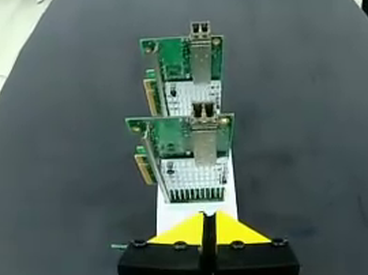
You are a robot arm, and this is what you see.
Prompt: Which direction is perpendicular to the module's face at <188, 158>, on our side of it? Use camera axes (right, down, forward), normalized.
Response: x=-0.07, y=0.83, z=-0.56

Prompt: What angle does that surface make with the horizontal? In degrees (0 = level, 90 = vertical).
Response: 89°

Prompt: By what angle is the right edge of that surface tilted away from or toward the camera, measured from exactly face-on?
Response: 7° toward

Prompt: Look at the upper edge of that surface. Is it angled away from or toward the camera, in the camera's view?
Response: toward

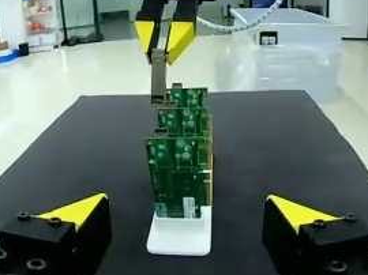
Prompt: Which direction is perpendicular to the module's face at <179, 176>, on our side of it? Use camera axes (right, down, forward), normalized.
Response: x=-0.05, y=0.48, z=-0.88

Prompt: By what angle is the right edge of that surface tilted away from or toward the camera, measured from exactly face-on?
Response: 5° toward

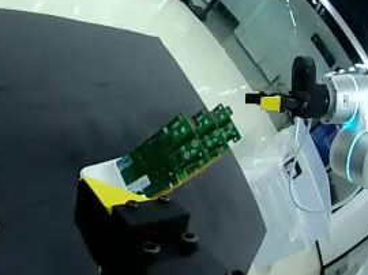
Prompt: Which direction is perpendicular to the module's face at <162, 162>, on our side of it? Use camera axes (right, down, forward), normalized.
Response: x=-0.38, y=0.16, z=-0.91

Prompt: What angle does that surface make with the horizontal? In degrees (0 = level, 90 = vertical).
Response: 89°

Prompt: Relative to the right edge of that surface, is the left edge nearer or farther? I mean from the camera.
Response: farther

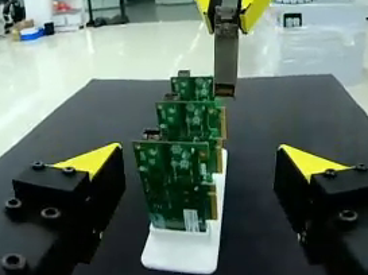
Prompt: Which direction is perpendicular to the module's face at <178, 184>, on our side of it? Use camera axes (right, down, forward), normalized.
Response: x=-0.13, y=0.53, z=-0.84

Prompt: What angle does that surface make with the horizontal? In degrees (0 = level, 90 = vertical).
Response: 89°

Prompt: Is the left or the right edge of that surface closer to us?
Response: right

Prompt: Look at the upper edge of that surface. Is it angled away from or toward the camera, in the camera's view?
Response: toward

